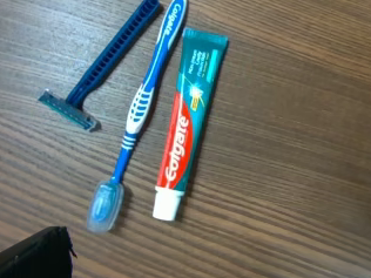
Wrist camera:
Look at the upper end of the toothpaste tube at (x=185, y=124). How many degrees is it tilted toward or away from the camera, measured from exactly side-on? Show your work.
Ends: upper (x=206, y=31); lower (x=164, y=220)
Axis, lower to upper (right, down, forward): x=0.21, y=-0.97, z=0.09
Result: 8° away from the camera.
